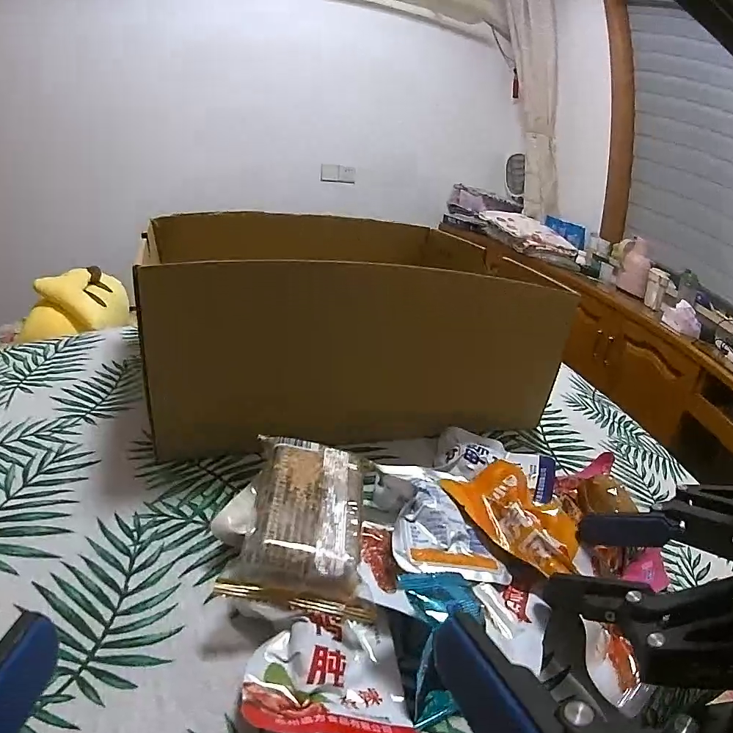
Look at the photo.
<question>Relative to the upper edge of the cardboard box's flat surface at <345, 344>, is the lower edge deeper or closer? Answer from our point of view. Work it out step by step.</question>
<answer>Normal (right, down, forward): x=0.38, y=0.48, z=-0.79
Result: Deeper</answer>
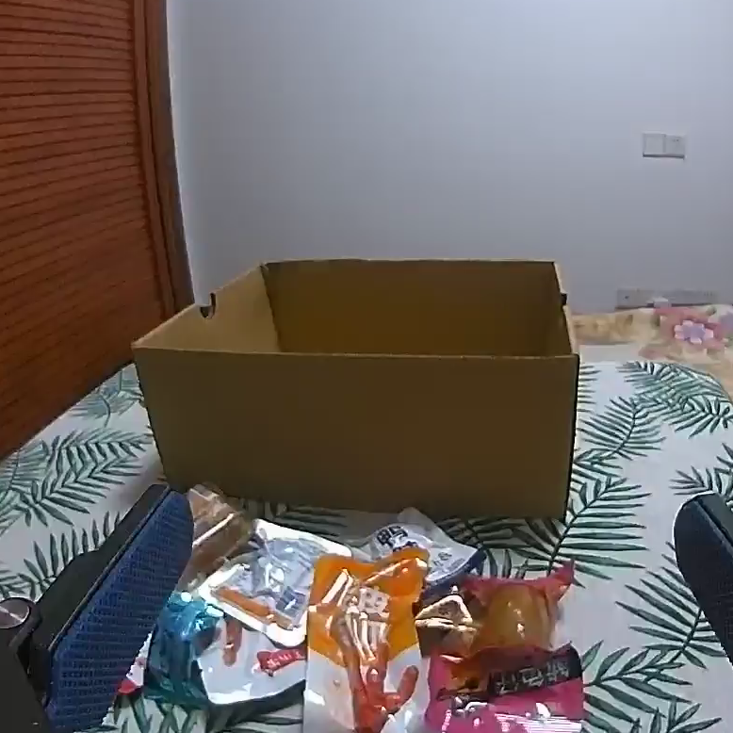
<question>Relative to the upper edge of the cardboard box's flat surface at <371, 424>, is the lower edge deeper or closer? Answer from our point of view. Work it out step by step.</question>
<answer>Normal (right, down, forward): x=-0.23, y=0.45, z=-0.86
Result: Deeper</answer>
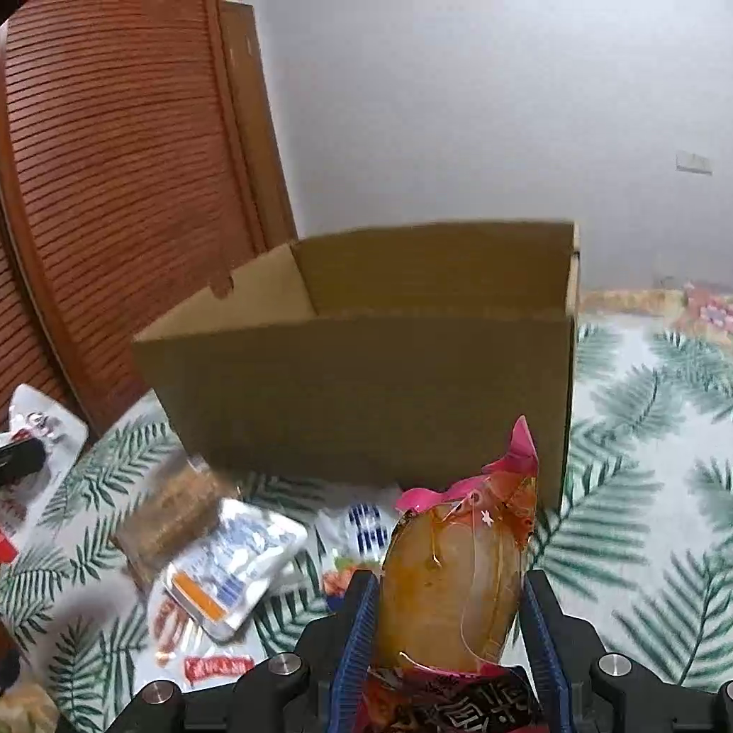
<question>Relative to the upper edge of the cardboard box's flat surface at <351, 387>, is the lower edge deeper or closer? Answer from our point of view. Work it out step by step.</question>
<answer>Normal (right, down, forward): x=-0.39, y=0.54, z=-0.75
Result: Deeper</answer>
